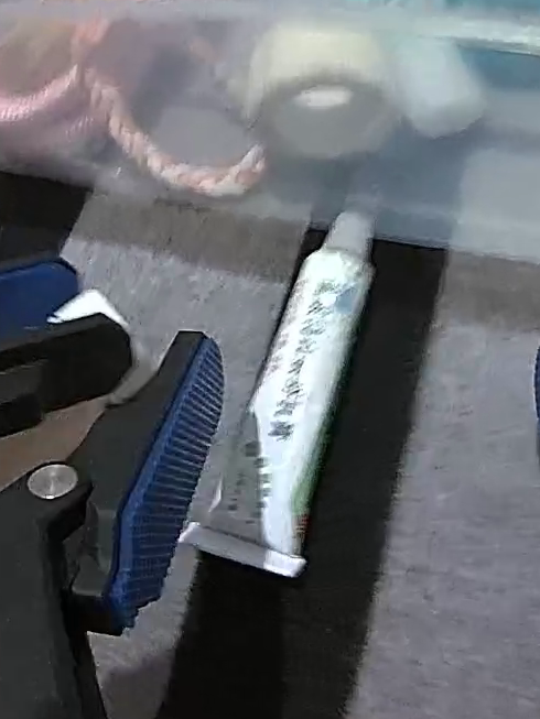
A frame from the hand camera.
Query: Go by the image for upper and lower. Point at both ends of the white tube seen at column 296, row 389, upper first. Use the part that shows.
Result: column 353, row 213 and column 240, row 563
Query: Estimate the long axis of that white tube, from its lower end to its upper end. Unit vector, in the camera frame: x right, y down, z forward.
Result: x=0.32, y=-0.91, z=0.27
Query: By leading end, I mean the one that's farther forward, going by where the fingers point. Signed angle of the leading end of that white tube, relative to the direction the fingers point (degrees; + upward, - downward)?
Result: 42
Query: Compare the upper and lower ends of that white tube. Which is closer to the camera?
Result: lower
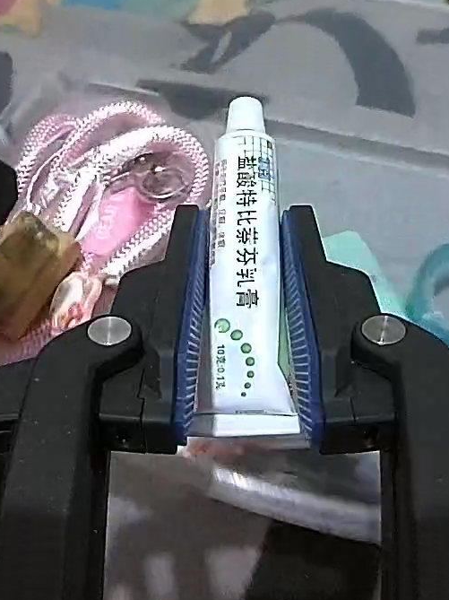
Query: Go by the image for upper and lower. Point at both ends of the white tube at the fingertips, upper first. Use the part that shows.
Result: column 245, row 98 and column 239, row 436
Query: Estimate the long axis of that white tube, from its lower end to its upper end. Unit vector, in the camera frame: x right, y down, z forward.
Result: x=0.04, y=-0.91, z=0.41
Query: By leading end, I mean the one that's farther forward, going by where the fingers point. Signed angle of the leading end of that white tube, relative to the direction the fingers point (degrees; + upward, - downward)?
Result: 29
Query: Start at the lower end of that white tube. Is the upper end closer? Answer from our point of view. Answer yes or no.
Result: no
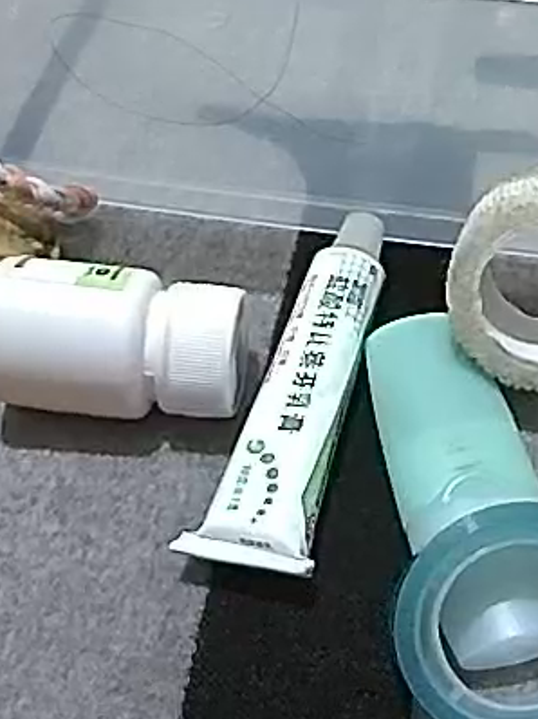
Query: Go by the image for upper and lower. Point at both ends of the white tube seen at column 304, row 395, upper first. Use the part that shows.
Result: column 366, row 214 and column 241, row 575
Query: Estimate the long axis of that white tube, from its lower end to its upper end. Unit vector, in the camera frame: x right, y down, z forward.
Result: x=0.30, y=-0.82, z=0.49
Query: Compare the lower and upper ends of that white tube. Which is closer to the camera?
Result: lower
